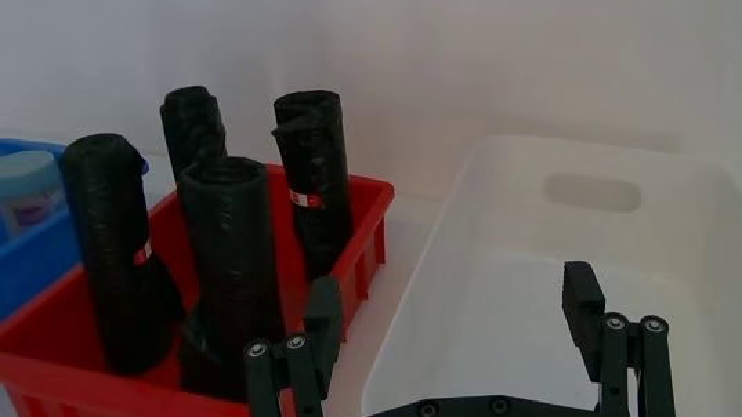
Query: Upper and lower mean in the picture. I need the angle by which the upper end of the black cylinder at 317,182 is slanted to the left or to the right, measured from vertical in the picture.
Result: 8 deg to the left.
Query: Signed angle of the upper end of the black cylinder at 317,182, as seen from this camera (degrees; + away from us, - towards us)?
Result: -30
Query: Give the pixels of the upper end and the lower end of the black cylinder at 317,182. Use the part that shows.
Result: 305,91 and 330,274
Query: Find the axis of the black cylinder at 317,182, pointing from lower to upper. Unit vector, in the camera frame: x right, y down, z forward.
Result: [-0.09, -0.83, -0.54]
